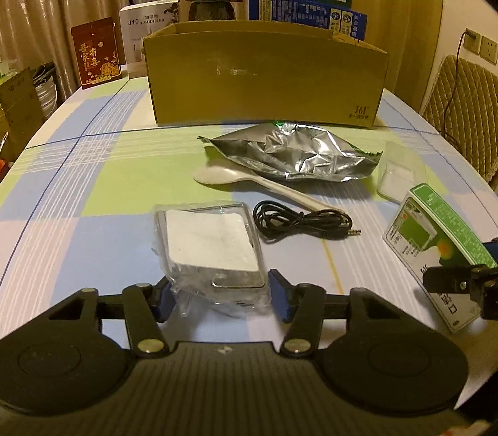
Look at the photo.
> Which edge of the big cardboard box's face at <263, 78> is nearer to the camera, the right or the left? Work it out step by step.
Normal (right, down, forward): x=0.08, y=0.77, z=-0.64
Result: Left
